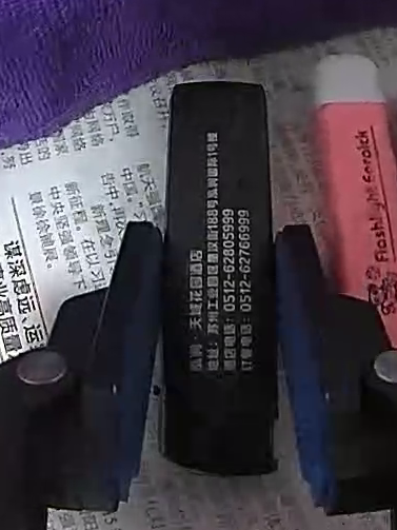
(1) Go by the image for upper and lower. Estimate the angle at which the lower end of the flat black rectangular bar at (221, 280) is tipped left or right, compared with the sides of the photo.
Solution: 0°
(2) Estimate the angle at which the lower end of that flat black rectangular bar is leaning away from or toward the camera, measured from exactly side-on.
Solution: 18° toward the camera
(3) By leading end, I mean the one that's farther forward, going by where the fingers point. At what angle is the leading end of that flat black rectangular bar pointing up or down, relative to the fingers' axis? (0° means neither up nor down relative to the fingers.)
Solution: 41° up
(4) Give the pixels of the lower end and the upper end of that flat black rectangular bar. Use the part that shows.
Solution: (219, 476) and (222, 81)
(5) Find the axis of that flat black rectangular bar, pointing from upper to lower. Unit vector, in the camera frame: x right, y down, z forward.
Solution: x=-0.02, y=0.95, z=-0.30
